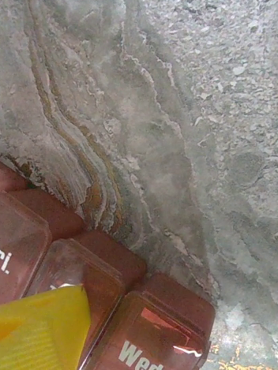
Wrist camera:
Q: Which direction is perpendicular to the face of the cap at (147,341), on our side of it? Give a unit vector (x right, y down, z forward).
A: [-0.39, 0.09, -0.92]
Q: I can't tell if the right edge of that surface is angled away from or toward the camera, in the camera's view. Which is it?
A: Toward the camera
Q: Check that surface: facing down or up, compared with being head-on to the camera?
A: Down
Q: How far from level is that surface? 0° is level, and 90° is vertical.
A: 1°
